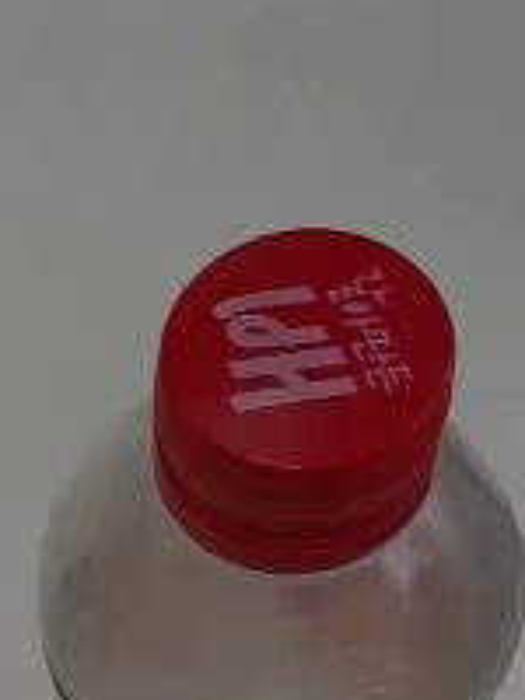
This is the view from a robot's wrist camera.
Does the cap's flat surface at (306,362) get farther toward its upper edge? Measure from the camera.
yes
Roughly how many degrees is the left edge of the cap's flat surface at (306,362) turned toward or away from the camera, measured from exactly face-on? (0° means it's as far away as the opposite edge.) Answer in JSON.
{"direction": "toward", "degrees": 4}
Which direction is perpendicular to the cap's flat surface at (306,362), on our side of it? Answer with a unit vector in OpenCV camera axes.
[0.03, -0.51, -0.86]
